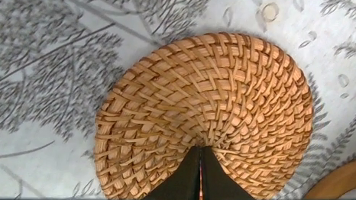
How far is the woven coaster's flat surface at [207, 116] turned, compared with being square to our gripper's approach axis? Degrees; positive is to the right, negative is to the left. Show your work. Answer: Normal (right, down, forward): [0.21, 0.34, -0.92]
Fingers: [0.06, -0.75, 0.66]
Result: 19
